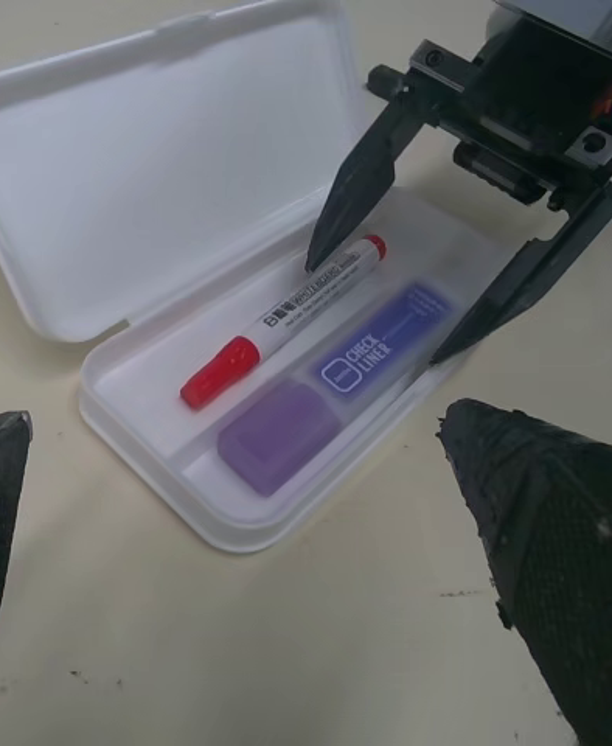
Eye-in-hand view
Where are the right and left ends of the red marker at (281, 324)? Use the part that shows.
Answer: (382, 239) and (187, 404)
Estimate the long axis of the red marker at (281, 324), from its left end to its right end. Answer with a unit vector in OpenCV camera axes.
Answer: [0.56, -0.54, 0.63]
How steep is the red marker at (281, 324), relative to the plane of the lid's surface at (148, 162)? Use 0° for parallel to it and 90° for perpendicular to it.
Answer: 2°.
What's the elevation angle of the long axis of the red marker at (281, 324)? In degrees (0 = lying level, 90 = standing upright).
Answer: 0°.
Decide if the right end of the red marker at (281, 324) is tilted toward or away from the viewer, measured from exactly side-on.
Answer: Away from the viewer.
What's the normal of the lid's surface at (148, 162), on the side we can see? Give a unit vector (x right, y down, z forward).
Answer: [0.78, 0.14, -0.62]
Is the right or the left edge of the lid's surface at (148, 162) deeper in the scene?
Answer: The right edge.
